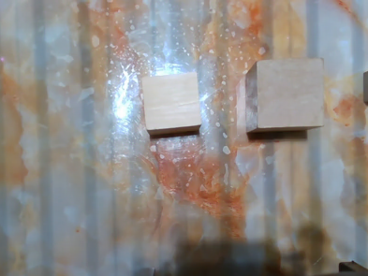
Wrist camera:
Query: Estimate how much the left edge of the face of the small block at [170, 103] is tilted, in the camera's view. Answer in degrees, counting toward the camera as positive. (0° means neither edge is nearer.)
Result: -2
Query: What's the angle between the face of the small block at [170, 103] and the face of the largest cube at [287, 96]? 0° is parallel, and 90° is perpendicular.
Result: 1 deg
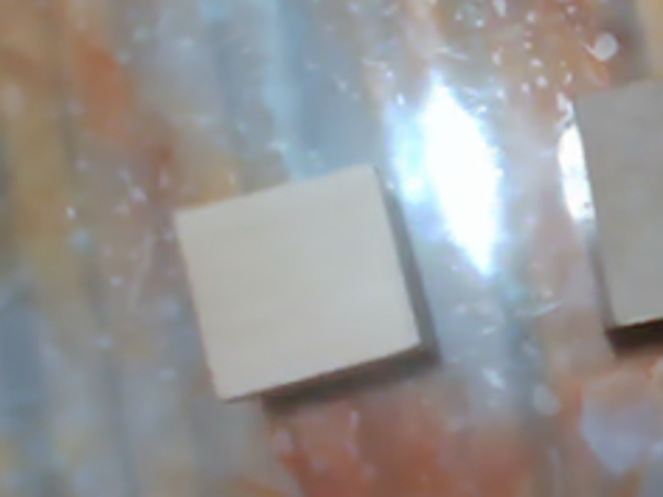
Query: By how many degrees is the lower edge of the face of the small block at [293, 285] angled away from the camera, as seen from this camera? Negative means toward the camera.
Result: -3
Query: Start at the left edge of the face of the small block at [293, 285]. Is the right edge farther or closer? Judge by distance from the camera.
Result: closer
